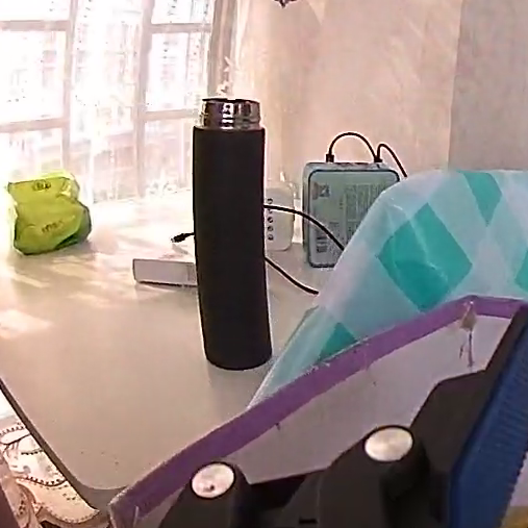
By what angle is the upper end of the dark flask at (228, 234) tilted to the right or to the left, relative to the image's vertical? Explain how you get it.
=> Ends: upper (229, 97); lower (242, 371)
Result: 3° to the left
